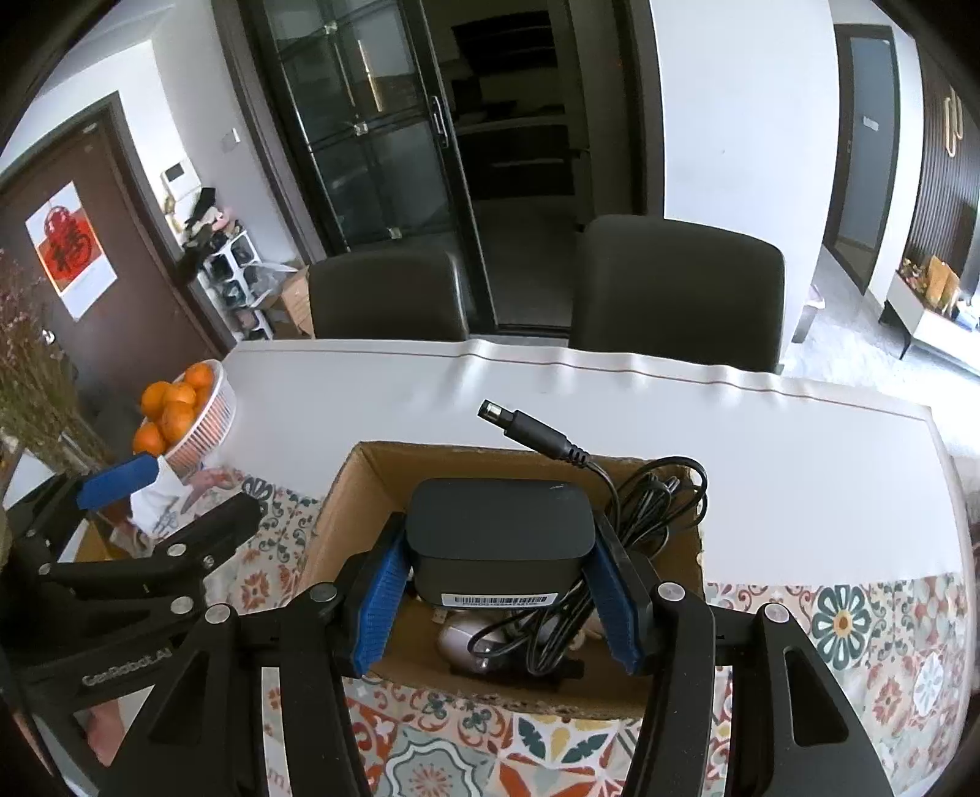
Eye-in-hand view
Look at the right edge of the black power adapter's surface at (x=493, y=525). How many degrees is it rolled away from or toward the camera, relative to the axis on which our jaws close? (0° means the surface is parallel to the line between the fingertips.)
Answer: toward the camera by 3°
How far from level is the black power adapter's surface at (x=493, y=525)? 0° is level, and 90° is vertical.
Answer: 7°
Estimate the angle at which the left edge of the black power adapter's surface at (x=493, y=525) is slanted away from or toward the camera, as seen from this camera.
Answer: away from the camera by 3°
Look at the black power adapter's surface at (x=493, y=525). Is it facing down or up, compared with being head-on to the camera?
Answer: up
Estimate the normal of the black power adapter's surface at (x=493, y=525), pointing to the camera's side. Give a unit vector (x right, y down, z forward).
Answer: (-0.06, -0.66, -0.75)
